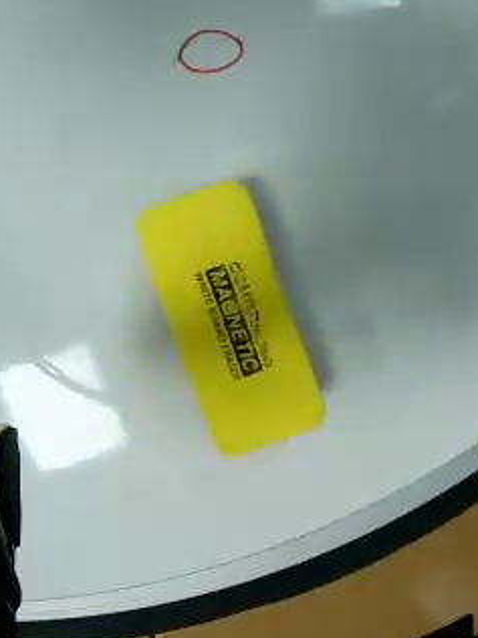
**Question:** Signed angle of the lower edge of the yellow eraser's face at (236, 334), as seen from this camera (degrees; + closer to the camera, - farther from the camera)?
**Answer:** -4

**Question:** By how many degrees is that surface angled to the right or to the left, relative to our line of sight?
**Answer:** right by 3 deg

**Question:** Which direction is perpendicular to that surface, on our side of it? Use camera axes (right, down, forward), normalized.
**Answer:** (0.05, 0.04, -1.00)

